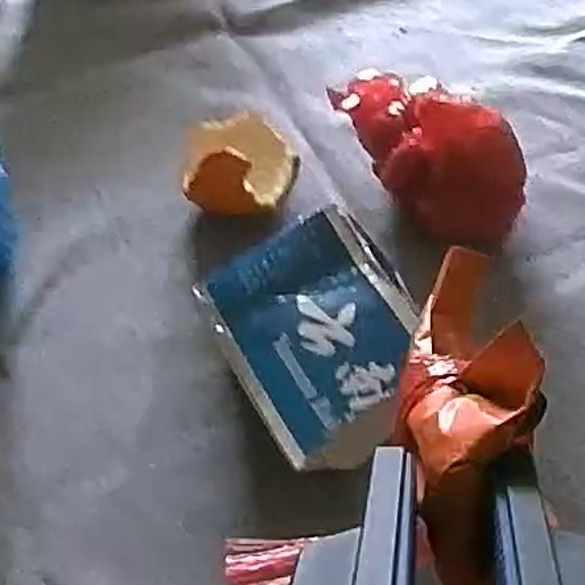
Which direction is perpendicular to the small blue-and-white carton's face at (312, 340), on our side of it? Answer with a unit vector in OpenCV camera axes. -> x=-0.16, y=-0.54, z=-0.83
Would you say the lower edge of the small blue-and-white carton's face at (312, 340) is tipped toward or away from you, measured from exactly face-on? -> toward
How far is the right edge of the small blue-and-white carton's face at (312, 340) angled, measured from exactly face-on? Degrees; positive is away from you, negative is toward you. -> -10
